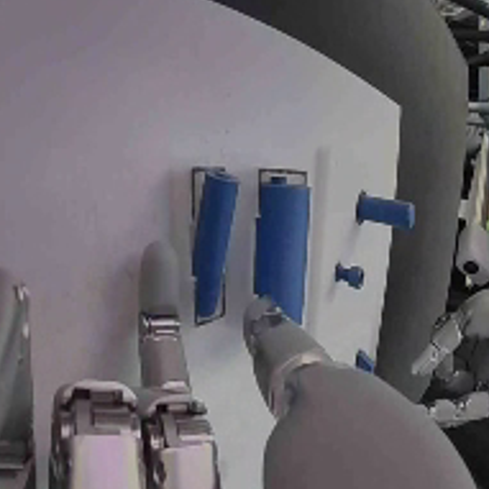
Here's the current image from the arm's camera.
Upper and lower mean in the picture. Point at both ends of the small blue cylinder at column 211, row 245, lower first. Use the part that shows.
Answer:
column 202, row 319 and column 222, row 170
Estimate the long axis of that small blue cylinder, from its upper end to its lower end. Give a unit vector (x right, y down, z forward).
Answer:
(-0.19, 0.93, 0.32)
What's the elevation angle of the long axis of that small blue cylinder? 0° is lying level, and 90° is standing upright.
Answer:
15°
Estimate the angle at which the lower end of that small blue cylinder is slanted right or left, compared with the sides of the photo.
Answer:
8° left
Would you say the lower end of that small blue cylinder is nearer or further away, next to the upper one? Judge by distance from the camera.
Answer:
Further away
